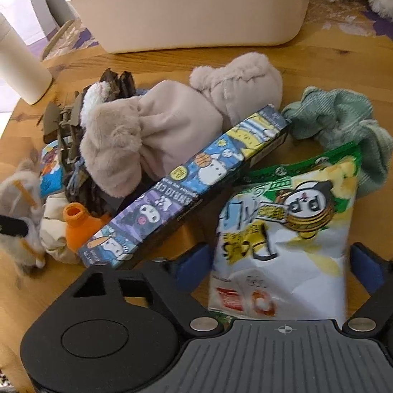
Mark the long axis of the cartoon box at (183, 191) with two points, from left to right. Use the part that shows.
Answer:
(91, 272) and (284, 116)
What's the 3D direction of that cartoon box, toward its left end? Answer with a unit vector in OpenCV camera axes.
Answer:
(-0.78, 0.62, -0.11)
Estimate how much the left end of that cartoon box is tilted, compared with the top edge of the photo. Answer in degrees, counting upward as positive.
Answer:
-39
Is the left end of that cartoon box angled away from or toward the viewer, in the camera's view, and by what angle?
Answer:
6° toward the viewer.
